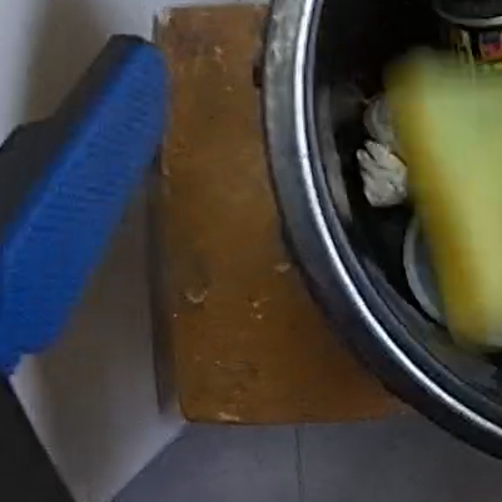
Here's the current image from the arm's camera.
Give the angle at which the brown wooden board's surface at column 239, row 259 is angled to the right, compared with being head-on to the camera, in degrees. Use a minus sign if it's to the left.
-5

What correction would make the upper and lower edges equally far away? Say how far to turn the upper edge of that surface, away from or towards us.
0 degrees

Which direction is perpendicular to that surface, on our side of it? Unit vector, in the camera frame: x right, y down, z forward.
[-0.08, -0.01, -1.00]

